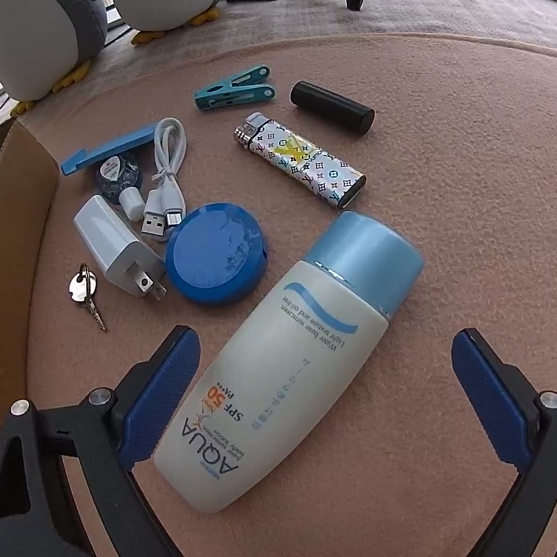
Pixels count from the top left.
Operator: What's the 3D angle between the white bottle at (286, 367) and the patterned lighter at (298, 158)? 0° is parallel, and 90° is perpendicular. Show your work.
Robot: Ends: upper (390, 228); lower (178, 495)
Axis, lower to upper (right, down, forward): [0.62, -0.78, 0.08]
Other ends: right (356, 196); left (240, 122)
Other axis, left to right: [0.72, 0.61, -0.33]
Result: 87°.
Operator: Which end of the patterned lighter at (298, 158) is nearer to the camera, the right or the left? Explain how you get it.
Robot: Ends: right (356, 196); left (240, 122)
Axis, left to right (right, down, forward): [0.72, 0.61, -0.33]
Result: The right end.
